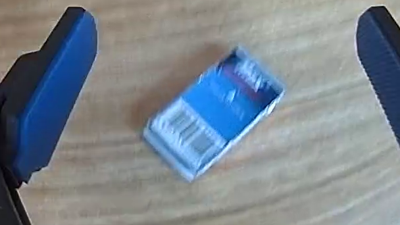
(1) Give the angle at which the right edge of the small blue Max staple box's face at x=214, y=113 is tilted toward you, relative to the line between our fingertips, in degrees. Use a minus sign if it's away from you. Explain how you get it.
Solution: Normal (right, down, forward): x=-0.02, y=-0.16, z=-0.99
Line between the fingertips: x=1.00, y=0.02, z=-0.05
Result: -2
